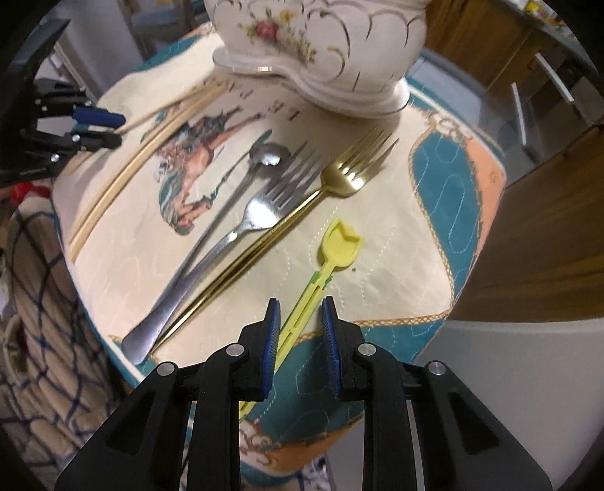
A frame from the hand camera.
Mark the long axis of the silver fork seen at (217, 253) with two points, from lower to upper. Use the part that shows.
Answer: (126, 356) and (321, 158)
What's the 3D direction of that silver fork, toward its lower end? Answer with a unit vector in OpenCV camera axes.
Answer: [-0.69, 0.69, -0.21]
